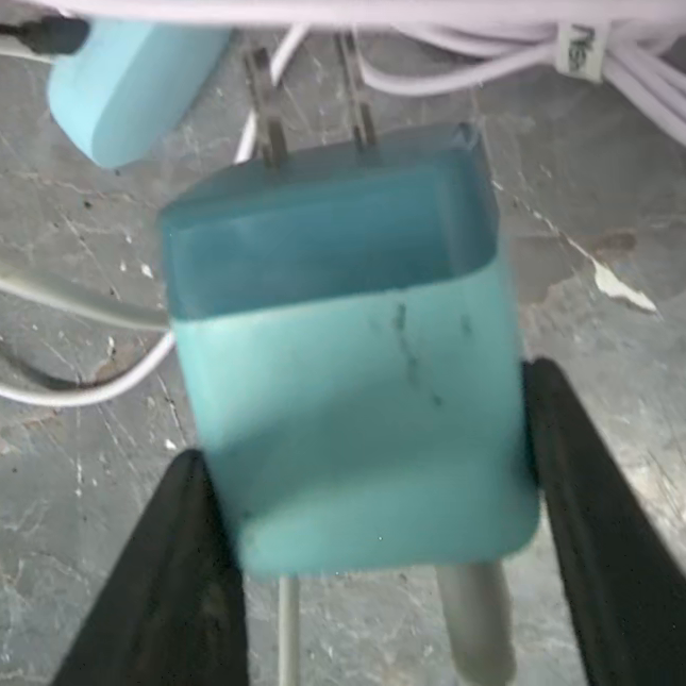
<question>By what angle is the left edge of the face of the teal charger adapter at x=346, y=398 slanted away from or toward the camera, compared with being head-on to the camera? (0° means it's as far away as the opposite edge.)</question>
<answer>6 degrees away.</answer>
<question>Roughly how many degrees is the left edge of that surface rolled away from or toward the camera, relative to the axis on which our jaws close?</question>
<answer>2 degrees away.</answer>
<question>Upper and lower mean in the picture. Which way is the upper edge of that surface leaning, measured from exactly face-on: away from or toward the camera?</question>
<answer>Toward.</answer>
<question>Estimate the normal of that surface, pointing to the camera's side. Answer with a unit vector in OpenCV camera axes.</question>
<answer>x=-0.10, y=0.39, z=-0.91</answer>
